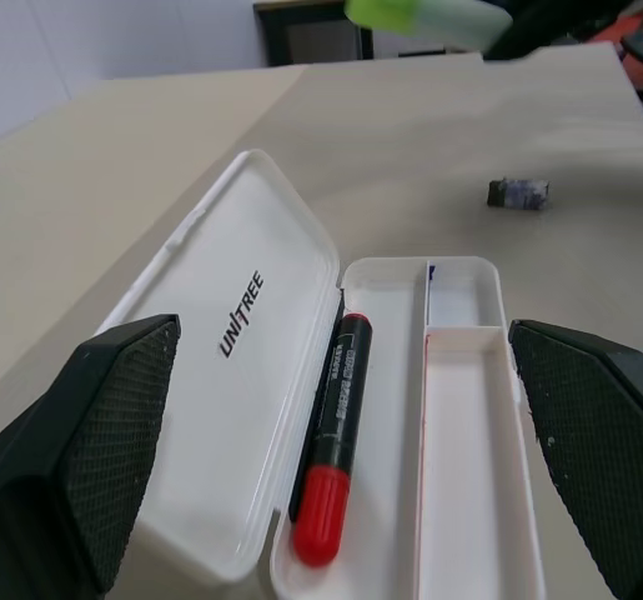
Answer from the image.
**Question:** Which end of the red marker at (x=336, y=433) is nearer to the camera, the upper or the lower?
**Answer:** Lower.

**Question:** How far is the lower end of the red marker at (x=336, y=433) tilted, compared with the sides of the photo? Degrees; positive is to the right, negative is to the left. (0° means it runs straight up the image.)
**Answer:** -11

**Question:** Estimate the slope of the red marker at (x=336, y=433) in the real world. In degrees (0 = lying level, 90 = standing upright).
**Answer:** 3°.

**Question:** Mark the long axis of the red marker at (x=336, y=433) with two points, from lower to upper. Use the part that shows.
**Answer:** (x=311, y=566) and (x=358, y=314)

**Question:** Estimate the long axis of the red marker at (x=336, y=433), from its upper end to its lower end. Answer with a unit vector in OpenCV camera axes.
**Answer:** (-0.18, 0.68, -0.71)

